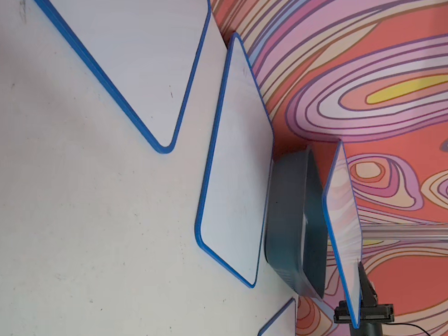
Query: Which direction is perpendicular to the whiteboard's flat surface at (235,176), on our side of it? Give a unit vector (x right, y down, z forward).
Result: (0.90, -0.10, -0.43)
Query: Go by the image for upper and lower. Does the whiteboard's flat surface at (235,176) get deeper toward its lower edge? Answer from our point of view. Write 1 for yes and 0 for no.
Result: 0
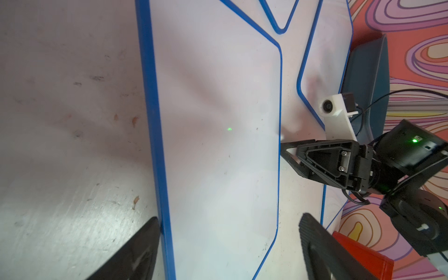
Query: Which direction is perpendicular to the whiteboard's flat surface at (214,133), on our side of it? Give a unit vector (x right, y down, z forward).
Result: (0.63, 0.13, -0.77)
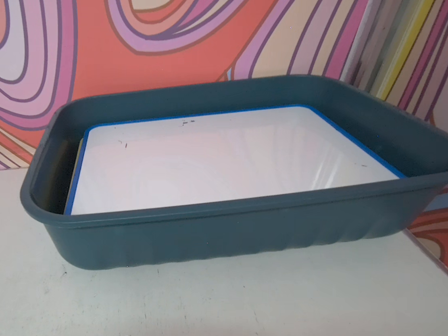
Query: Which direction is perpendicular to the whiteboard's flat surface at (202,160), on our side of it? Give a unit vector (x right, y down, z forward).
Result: (0.10, -0.86, -0.51)
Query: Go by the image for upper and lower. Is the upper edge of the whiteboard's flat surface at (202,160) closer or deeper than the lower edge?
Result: Deeper.
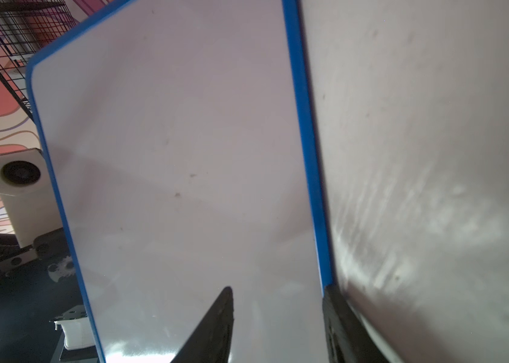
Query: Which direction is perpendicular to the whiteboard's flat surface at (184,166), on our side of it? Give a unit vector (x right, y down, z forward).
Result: (-0.42, 0.21, -0.88)
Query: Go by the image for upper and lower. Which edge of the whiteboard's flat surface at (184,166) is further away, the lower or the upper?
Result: The lower edge.
